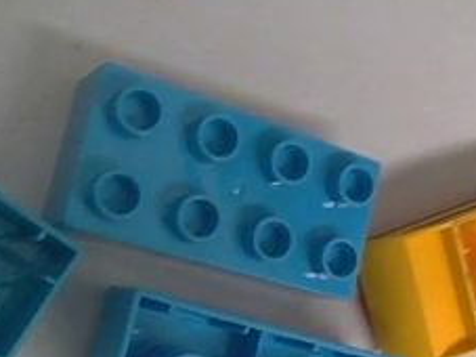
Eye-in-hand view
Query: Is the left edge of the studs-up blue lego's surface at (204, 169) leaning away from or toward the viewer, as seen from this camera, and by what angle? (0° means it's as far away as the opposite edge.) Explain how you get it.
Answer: Normal (right, down, forward): x=0.41, y=-0.10, z=-0.90
Result: 22 degrees toward the viewer
